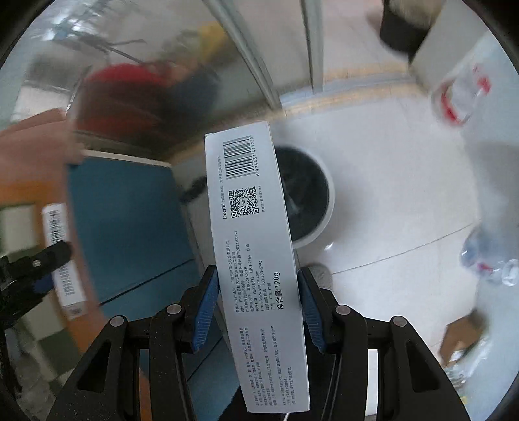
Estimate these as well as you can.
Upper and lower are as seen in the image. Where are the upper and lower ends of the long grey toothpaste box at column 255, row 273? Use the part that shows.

column 234, row 125 and column 278, row 416

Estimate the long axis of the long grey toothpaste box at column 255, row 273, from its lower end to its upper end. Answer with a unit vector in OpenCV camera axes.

(-0.15, -0.95, 0.27)

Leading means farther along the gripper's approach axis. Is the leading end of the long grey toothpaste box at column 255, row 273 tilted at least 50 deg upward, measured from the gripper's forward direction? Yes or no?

Yes

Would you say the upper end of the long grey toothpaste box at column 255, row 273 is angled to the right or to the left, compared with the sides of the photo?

Left

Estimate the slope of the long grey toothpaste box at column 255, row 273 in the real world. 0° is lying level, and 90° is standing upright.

16 deg

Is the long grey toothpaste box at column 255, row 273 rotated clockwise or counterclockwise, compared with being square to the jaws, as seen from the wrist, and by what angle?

10 deg CCW

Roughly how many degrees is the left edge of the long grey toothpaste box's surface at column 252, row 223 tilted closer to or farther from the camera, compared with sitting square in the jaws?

3 deg farther

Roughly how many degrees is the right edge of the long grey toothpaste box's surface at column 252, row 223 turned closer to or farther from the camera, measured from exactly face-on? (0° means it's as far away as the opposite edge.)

4 deg closer

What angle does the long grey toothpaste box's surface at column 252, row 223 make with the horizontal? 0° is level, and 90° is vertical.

24 deg

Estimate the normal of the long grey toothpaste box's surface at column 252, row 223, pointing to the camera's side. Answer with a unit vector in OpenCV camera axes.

(-0.04, -0.31, -0.95)

